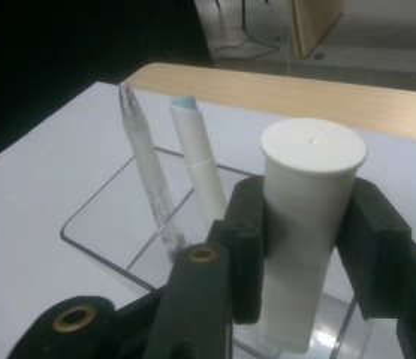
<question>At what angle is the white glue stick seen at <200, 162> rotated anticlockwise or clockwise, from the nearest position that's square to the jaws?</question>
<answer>13 degrees anticlockwise</answer>
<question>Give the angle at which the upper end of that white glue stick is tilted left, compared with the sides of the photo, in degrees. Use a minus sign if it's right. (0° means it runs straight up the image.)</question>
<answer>16</answer>
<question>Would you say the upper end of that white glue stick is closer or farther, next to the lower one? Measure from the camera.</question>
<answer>closer</answer>
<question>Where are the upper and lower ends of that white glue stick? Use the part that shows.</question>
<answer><181, 96> and <219, 224></answer>
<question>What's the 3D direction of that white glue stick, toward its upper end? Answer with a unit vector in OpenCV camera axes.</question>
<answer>[-0.27, -0.93, -0.25]</answer>
